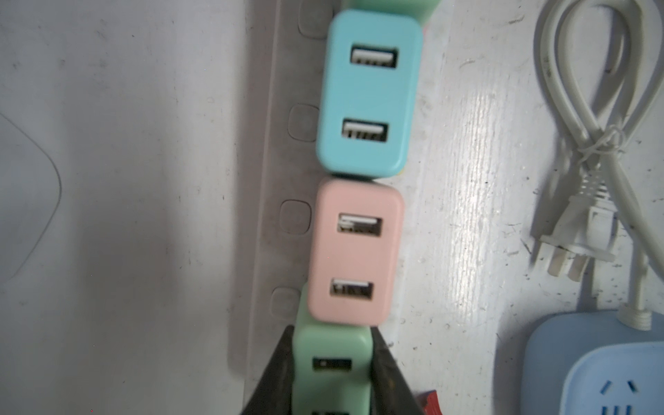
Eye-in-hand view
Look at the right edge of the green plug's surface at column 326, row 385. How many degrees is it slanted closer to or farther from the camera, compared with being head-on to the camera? 3° closer to the camera.
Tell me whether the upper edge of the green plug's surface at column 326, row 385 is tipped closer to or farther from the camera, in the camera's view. Closer to the camera.
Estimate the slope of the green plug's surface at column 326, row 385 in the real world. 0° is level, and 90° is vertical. 0°.
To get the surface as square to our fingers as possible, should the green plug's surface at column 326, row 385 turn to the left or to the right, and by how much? Turn it 2° to the right.
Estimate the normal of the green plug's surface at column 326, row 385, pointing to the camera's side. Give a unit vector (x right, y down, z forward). (-0.02, 0.15, -0.99)
